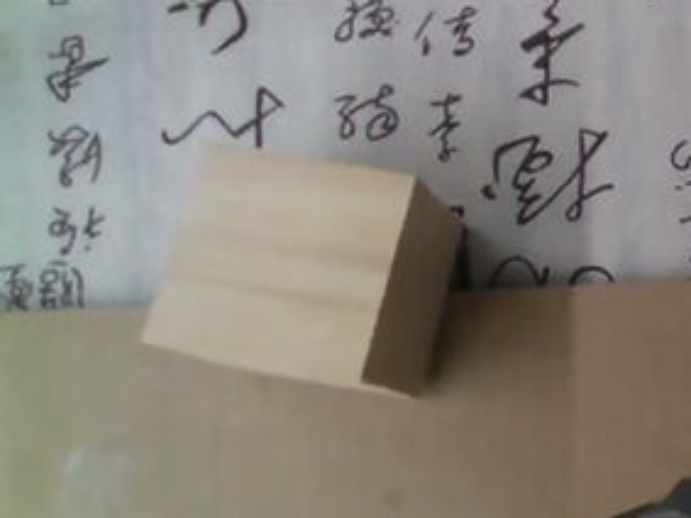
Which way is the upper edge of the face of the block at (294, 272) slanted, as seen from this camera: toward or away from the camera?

Away from the camera.

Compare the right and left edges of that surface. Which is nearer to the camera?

The right edge.

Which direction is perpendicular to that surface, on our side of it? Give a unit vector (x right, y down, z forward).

x=-0.31, y=-0.18, z=-0.93

